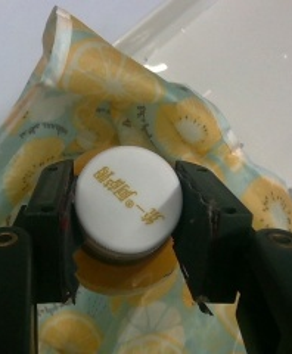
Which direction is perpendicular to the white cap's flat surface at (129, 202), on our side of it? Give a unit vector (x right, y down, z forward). (0.16, -0.28, -0.95)
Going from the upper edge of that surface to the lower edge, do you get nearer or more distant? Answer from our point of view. Nearer
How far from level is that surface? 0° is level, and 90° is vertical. 4 degrees
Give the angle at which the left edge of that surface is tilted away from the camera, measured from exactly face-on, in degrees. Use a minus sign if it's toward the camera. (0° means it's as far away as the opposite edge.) -6
